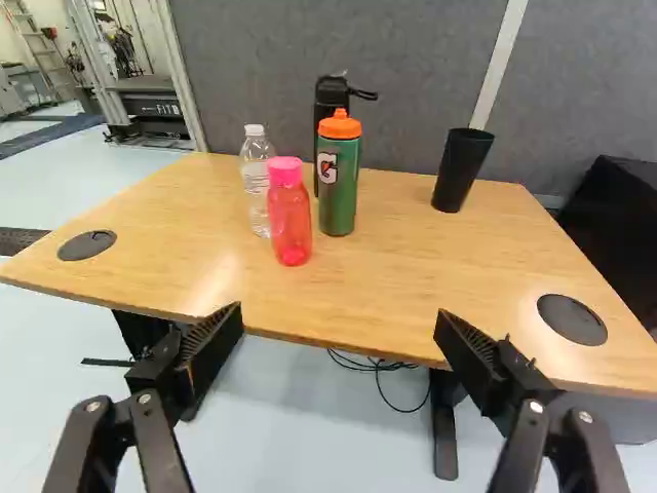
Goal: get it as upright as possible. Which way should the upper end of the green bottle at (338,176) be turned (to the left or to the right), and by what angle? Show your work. Ends: upper (338,108); lower (337,235)
Axis, lower to upper (right, down, forward): x=-0.01, y=-0.79, z=-0.61
Up: x=0.01, y=-0.78, z=-0.62
Result: Turn it 1° to the right.
